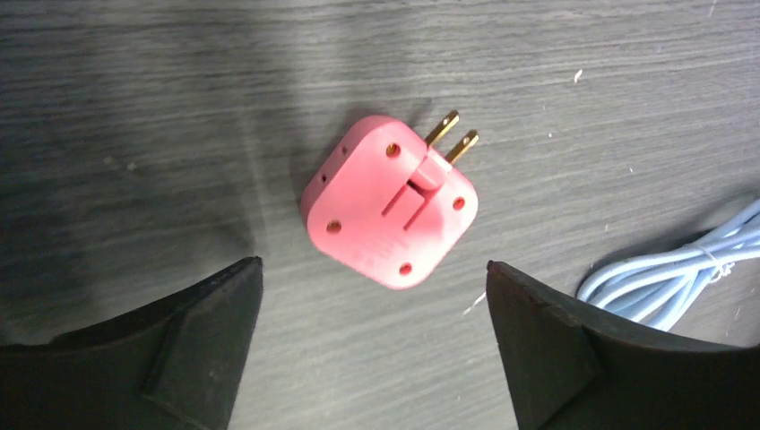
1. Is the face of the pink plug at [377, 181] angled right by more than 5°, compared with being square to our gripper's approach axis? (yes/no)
yes
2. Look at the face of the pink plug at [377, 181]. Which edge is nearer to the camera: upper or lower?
upper
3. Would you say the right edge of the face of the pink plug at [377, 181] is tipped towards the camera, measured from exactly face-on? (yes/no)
no
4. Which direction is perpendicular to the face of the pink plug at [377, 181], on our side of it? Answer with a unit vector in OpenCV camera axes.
[0.28, 0.41, -0.87]
